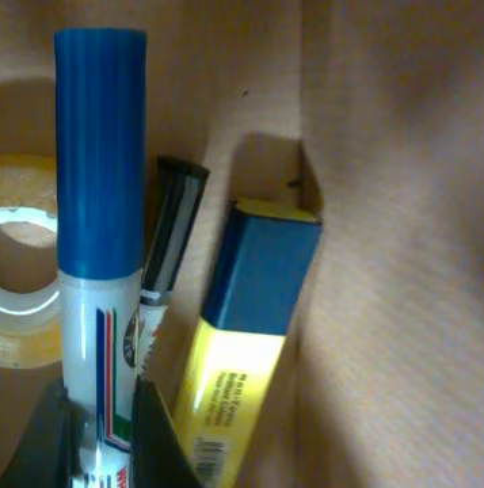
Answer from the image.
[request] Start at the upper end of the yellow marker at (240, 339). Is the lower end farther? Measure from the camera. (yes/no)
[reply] yes
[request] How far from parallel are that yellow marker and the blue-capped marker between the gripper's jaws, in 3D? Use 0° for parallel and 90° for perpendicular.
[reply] 12°
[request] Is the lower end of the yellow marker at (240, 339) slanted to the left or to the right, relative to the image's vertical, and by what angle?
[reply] left by 16°
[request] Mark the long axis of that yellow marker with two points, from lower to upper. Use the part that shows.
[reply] (199, 483) and (279, 204)
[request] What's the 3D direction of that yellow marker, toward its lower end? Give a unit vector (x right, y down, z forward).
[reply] [-0.23, 0.92, 0.33]
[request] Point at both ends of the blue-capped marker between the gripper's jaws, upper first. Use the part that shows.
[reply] (104, 28) and (100, 486)
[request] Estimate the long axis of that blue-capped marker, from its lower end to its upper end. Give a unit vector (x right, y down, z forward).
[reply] [0.07, -0.98, -0.20]
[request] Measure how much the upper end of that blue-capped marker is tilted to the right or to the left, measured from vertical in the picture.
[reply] 0°
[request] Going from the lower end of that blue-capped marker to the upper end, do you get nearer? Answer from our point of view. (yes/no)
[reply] yes
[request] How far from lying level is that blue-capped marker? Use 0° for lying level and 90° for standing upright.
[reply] 7°
